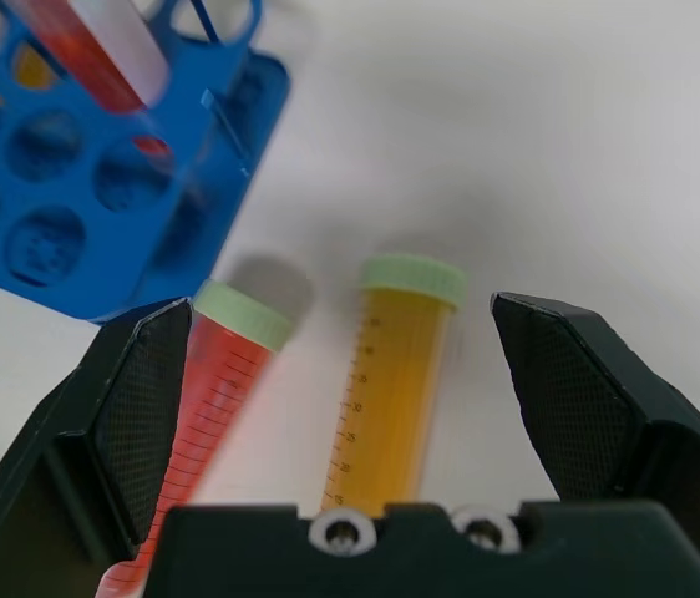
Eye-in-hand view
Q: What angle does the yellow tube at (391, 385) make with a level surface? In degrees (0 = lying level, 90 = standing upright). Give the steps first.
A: Ends: upper (420, 256); lower (360, 522)
Axis, lower to upper (right, down, forward): (0.22, -0.97, 0.12)
Up: (-0.04, -0.21, -0.98)
Result: 5 degrees
